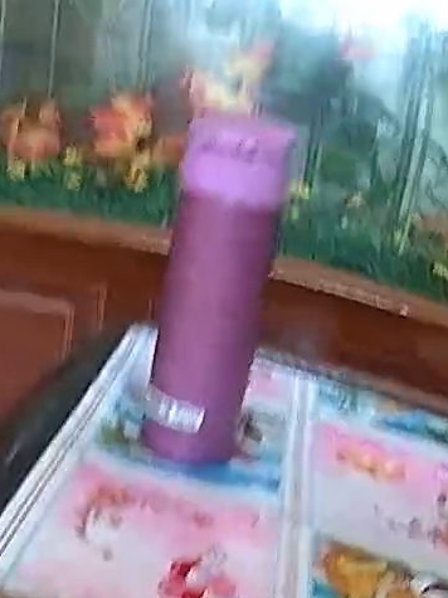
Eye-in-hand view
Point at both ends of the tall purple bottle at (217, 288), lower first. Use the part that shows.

(182, 462) and (245, 115)

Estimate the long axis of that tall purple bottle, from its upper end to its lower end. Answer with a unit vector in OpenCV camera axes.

(-0.20, 0.95, 0.24)

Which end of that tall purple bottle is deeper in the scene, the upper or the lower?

The lower end

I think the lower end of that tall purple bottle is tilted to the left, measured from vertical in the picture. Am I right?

Yes

